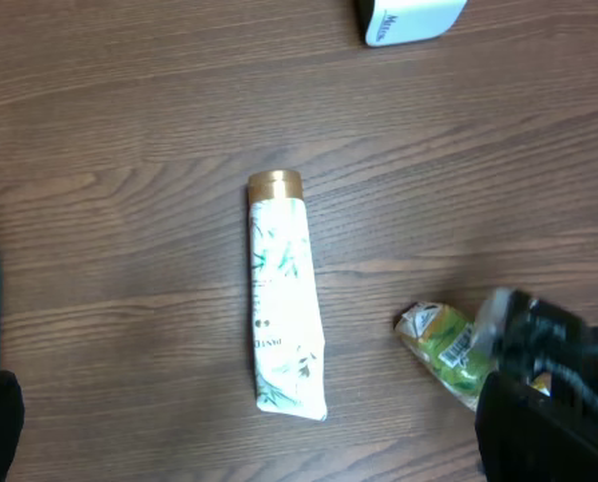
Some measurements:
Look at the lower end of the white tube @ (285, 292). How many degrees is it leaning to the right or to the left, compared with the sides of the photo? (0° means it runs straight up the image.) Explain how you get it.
Ends: lower (297, 421); upper (274, 170)
Result: 5 degrees to the right.
